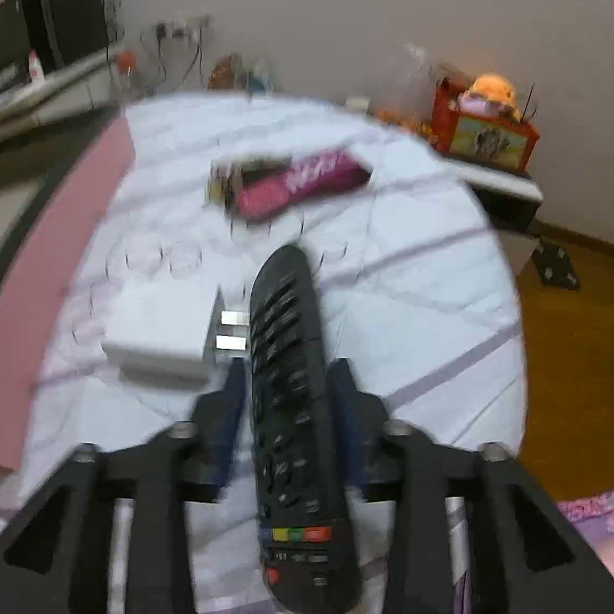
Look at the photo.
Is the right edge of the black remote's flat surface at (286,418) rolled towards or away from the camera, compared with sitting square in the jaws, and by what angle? Towards by 46 degrees
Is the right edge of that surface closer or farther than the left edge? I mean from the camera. Closer
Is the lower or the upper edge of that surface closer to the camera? Lower
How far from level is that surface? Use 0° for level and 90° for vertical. 44 degrees
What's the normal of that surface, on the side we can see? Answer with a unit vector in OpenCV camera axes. (-0.69, -0.39, -0.62)
